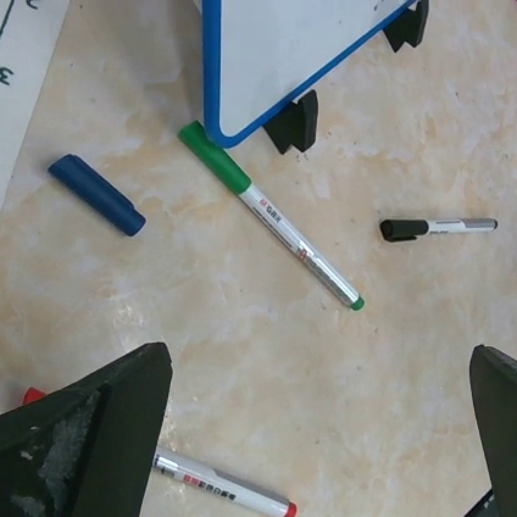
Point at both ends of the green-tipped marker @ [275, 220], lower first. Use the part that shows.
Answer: [360, 308] and [184, 127]
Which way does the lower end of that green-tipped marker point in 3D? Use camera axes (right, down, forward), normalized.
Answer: x=0.67, y=0.64, z=0.37
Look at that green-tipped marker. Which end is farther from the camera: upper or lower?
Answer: Lower
